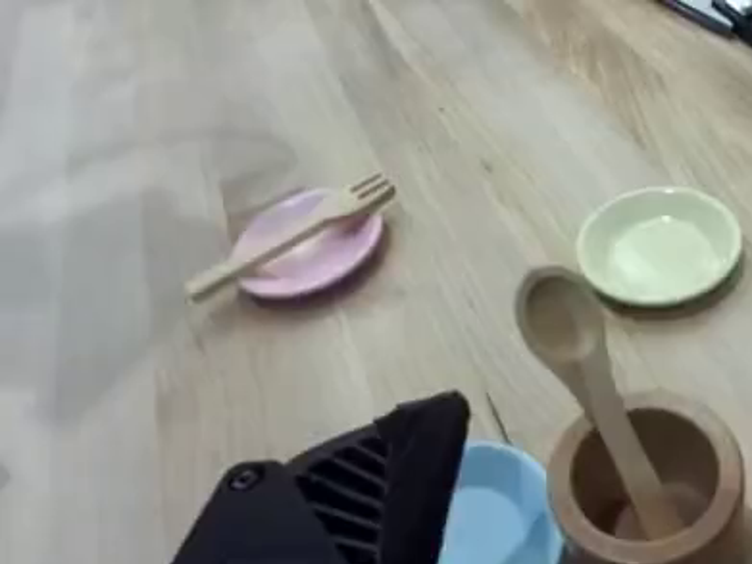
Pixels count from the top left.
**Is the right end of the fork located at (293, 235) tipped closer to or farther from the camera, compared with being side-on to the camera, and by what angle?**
4° farther from the camera

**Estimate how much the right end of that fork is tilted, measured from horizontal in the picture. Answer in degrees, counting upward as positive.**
31

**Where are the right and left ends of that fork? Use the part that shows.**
(388, 179) and (189, 297)

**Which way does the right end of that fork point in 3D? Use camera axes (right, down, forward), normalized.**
[0.82, -0.56, 0.11]

